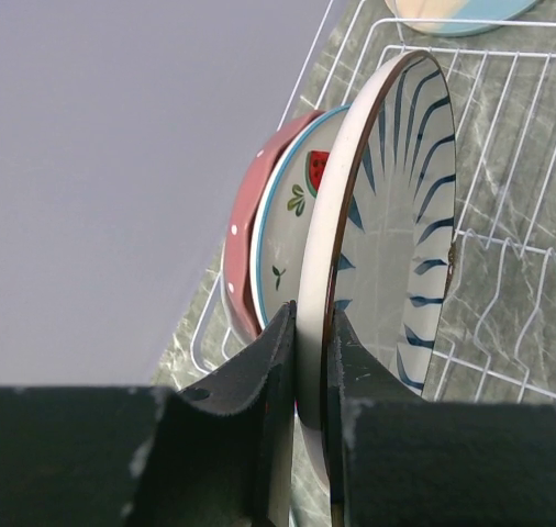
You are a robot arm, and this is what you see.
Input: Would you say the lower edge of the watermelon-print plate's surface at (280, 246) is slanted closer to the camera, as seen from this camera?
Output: no
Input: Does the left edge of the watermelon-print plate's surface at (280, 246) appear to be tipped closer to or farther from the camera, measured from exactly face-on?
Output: closer
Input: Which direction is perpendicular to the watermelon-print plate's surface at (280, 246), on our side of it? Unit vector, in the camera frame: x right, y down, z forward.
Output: (0.70, 0.17, -0.70)
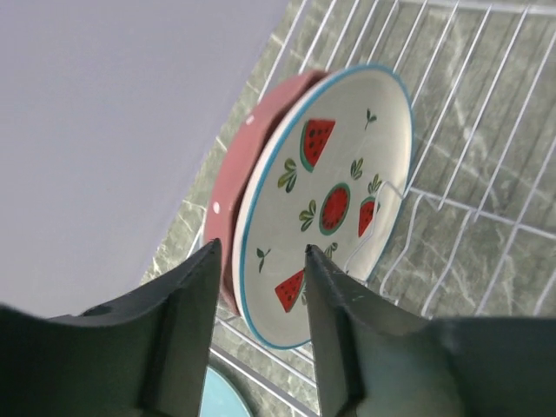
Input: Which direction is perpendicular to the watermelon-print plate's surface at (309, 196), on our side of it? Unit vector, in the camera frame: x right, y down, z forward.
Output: (0.74, 0.33, -0.59)
